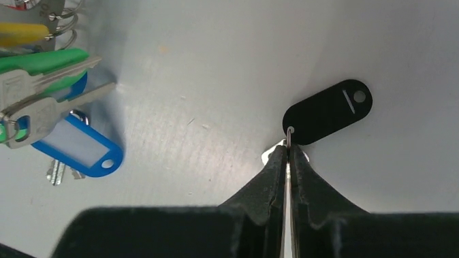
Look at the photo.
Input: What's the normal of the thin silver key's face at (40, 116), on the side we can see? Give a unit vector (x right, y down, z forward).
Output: (0.87, 0.47, -0.16)
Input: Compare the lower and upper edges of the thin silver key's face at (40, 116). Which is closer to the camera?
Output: upper
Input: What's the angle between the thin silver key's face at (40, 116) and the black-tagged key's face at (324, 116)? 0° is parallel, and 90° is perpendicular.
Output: 90 deg
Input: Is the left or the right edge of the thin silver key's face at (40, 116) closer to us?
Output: left
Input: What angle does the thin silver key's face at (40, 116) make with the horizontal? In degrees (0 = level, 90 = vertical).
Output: 88 deg
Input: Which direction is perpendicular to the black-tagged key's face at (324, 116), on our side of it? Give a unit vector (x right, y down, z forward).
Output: (-0.30, 0.23, -0.93)
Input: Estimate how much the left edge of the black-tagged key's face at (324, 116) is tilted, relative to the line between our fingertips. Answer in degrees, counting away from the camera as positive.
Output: 6
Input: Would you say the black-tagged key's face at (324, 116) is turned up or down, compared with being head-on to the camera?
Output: down
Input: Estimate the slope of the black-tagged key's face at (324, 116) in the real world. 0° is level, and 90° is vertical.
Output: 2 deg
